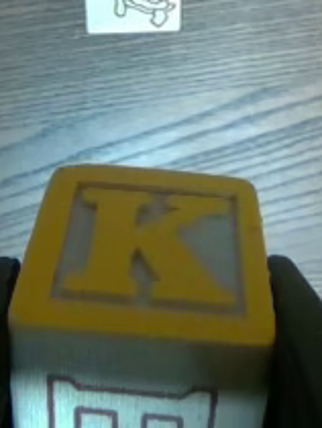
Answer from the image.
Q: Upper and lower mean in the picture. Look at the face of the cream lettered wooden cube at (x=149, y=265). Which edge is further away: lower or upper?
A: The upper edge.
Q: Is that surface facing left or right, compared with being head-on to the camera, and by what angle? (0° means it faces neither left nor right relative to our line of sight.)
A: 3 degrees right.
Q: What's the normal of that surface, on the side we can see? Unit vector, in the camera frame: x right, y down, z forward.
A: (0.05, -0.70, -0.72)
